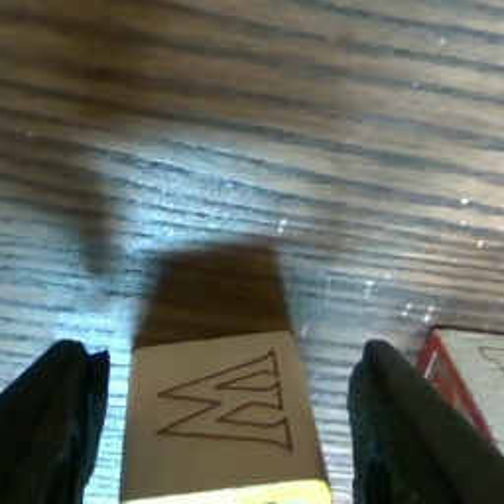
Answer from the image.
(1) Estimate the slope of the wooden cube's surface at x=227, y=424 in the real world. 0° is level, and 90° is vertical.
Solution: 86°
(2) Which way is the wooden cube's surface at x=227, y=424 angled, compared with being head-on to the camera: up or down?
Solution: up
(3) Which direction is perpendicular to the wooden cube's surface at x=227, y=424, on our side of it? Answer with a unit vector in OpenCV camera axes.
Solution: [-0.05, -0.86, -0.51]
